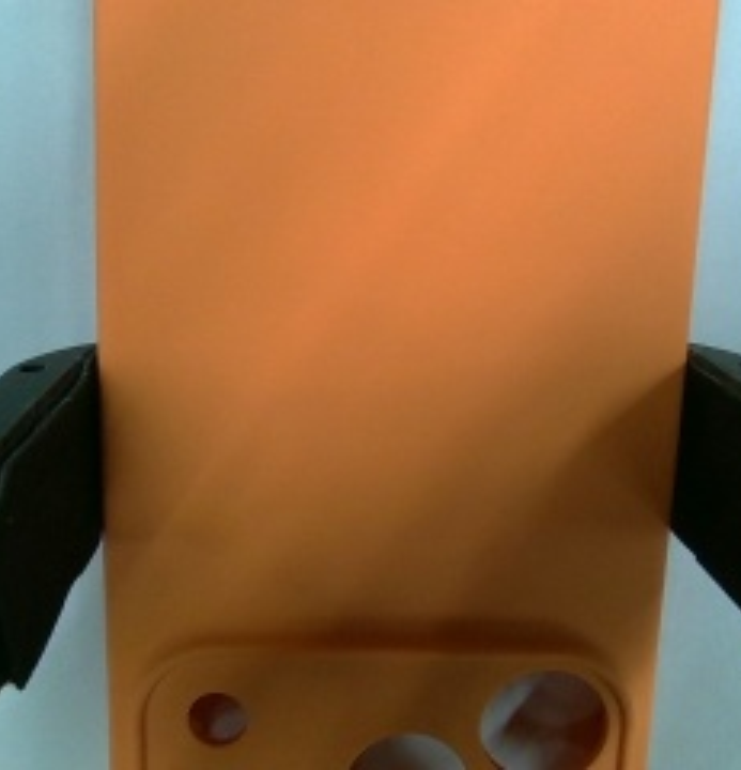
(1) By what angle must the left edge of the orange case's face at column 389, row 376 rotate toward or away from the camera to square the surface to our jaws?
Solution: Turn it 1 deg away from the camera.
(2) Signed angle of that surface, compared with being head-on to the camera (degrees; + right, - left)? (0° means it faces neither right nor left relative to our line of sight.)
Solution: 5
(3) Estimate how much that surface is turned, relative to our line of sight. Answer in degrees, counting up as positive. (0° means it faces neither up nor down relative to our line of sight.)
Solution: -7
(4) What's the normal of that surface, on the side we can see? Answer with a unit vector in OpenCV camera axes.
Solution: x=0.06, y=0.14, z=-0.99
